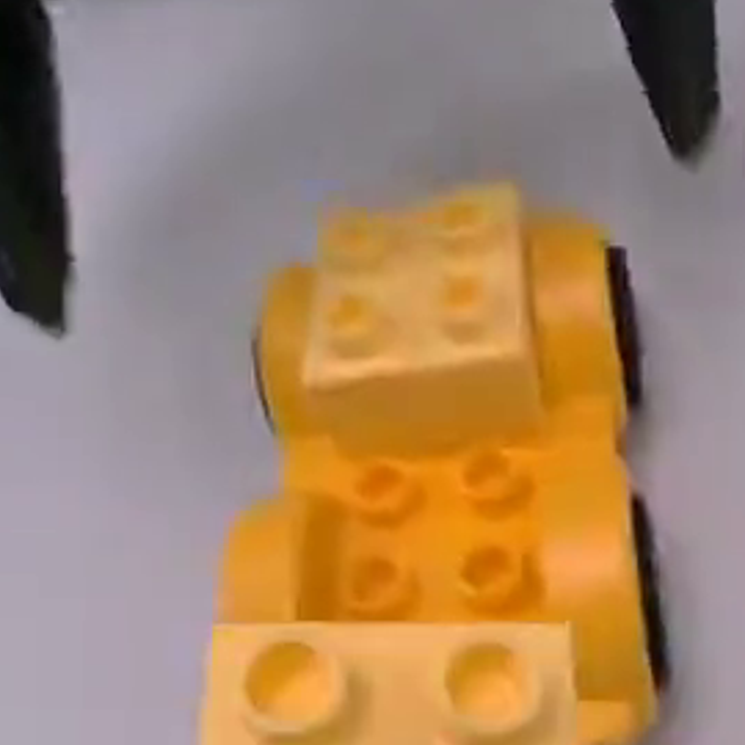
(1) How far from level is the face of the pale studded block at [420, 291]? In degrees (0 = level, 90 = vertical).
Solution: 1°
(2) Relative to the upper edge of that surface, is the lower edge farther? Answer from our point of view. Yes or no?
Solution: no
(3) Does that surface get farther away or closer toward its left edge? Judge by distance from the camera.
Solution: farther away
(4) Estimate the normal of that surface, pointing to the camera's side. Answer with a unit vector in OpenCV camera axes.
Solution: (-0.27, -0.62, -0.74)
